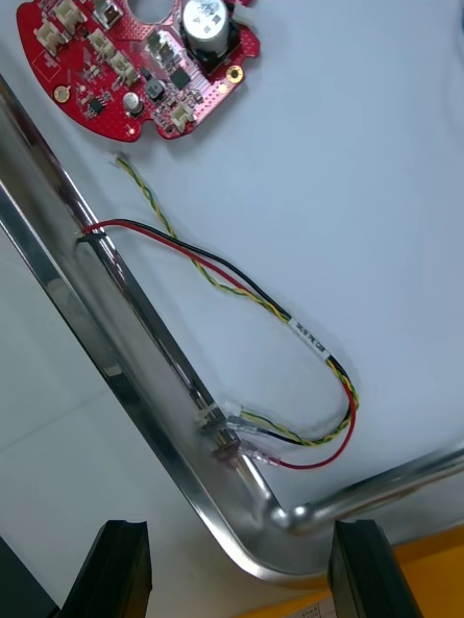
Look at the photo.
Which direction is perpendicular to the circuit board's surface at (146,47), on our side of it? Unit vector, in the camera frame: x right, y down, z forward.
(-0.07, 0.12, -0.99)

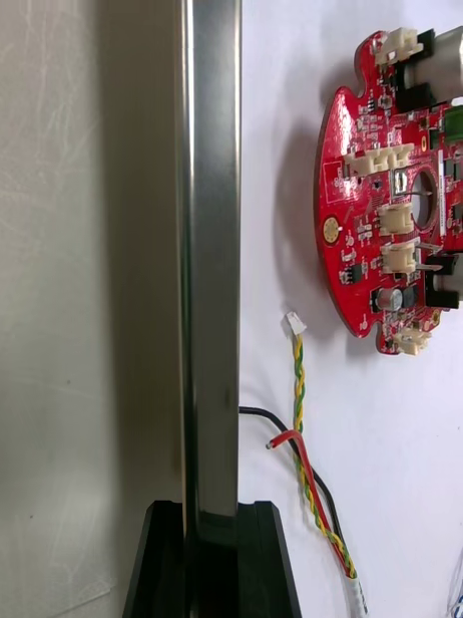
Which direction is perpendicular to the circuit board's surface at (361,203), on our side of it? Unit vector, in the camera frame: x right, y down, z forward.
(0.45, 0.12, -0.88)

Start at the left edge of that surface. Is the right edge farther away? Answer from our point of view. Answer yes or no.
yes

